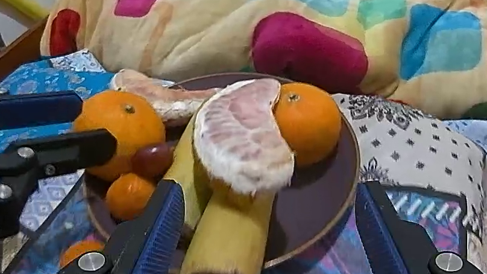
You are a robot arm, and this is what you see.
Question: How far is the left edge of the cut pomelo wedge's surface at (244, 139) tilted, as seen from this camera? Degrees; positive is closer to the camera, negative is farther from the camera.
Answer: -5

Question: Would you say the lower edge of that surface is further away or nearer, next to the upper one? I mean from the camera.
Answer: nearer

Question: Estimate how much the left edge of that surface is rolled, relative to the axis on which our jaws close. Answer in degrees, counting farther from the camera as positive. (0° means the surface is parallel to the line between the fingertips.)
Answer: 1

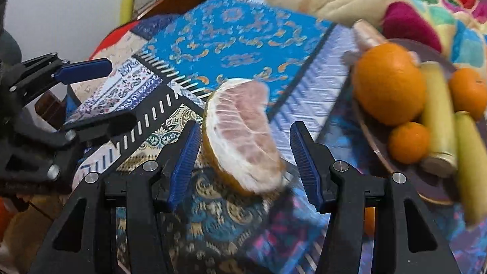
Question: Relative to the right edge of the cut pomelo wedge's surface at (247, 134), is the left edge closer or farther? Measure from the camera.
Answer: closer

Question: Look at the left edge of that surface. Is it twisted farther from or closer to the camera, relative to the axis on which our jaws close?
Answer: closer to the camera

